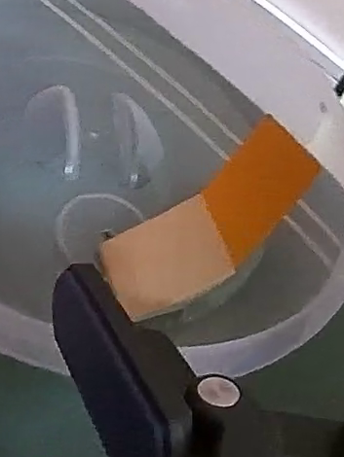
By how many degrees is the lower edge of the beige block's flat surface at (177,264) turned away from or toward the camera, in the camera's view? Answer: toward by 10 degrees
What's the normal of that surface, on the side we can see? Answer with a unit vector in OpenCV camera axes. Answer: x=-0.10, y=-0.24, z=-0.97
